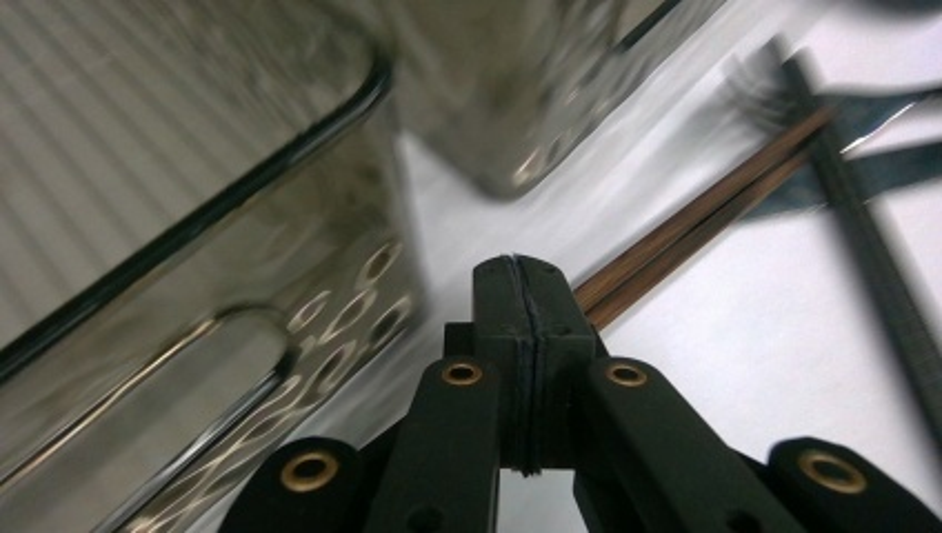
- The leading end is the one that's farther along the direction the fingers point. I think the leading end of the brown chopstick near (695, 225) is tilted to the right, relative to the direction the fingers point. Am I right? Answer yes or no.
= yes
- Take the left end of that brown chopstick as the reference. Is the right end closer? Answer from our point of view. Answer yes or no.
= no
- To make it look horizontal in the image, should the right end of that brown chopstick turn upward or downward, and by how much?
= turn it 38° down
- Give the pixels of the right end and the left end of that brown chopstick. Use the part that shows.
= (834, 116) and (584, 313)
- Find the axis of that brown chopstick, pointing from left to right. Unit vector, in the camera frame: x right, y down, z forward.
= [0.80, -0.57, 0.21]
